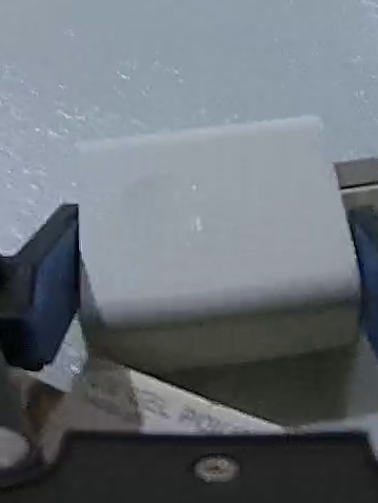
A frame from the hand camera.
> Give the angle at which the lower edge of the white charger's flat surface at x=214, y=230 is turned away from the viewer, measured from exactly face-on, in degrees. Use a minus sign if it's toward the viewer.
-29
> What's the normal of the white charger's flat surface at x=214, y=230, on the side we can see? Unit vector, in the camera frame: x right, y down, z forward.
(-0.08, -0.45, -0.89)
